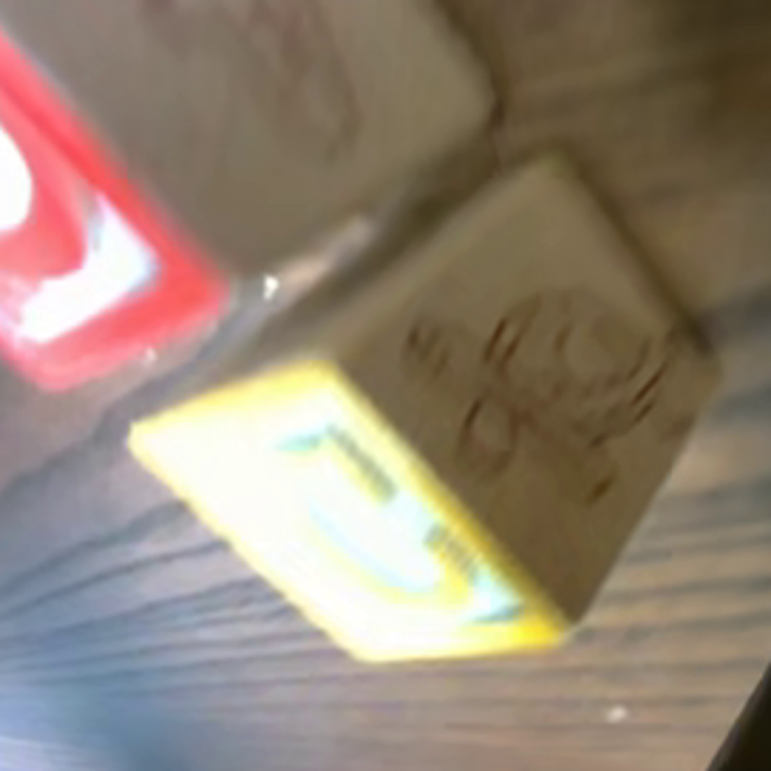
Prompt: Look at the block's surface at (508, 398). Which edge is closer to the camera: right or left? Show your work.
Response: Normal (right, down, forward): x=0.42, y=-0.06, z=-0.90
Result: Left.

